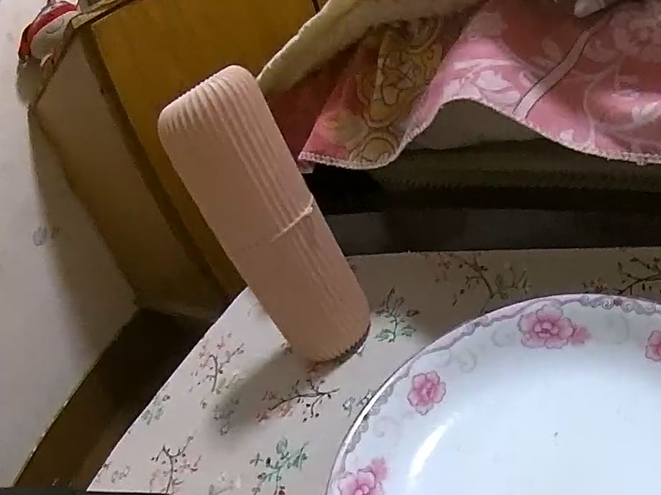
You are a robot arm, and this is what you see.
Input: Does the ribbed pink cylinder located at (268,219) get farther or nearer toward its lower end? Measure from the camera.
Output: Farther.
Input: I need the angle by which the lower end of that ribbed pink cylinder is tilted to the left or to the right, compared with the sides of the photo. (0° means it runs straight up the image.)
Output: 29 degrees to the right.
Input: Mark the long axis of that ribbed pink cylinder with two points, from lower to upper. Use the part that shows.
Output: (349,352) and (198,84)
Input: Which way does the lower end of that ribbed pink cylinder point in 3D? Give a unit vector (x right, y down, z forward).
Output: [0.45, 0.79, 0.40]
